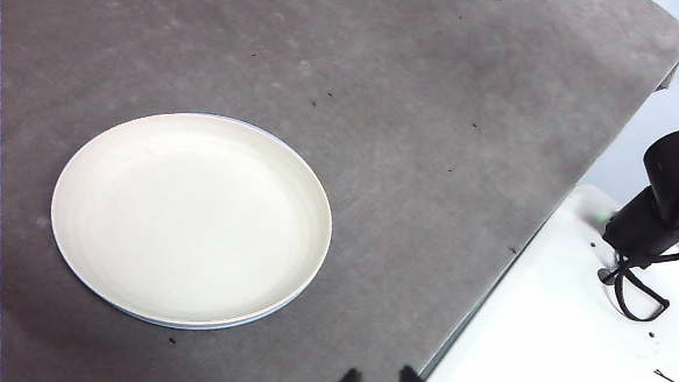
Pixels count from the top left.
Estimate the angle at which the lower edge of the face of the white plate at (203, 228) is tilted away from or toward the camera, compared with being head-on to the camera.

Toward by 30°.

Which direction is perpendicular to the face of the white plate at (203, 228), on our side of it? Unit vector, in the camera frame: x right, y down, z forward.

[0.20, -0.56, -0.80]

